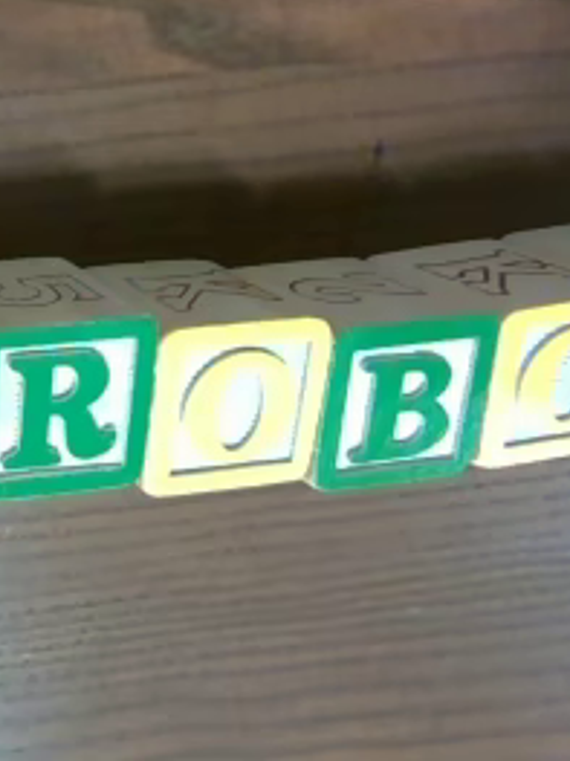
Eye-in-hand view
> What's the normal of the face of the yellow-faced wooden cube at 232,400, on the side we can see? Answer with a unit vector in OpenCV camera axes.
(0.60, 0.40, -0.69)
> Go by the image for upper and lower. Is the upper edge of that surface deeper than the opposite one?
nope
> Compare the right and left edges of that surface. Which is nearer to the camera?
left
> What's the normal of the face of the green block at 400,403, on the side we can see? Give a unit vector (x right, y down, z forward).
(0.59, 0.40, -0.70)
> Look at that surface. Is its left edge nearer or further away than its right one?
nearer
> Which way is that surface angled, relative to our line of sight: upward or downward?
down
